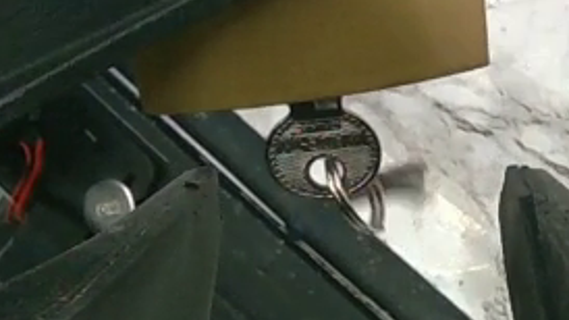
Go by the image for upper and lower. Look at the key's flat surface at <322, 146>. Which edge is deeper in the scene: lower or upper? The lower edge.
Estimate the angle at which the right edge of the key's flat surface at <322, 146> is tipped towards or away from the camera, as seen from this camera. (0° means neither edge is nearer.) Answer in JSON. {"direction": "towards", "degrees": 3}
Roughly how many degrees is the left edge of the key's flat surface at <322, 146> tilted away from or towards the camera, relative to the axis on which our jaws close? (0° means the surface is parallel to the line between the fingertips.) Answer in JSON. {"direction": "towards", "degrees": 3}
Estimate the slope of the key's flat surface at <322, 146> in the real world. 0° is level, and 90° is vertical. 31 deg.
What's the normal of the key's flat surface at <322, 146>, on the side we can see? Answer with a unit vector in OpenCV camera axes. (-0.08, 0.48, -0.87)
